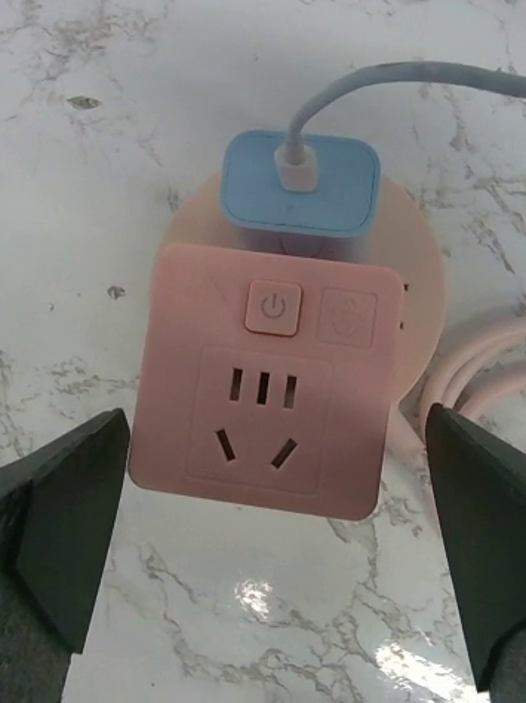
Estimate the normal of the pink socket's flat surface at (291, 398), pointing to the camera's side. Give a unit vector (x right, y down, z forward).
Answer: [-0.09, -0.06, -0.99]
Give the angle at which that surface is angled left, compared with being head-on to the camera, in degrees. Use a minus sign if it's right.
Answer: 3
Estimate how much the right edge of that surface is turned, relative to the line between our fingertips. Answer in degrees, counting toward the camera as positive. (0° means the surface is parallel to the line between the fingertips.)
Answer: 3
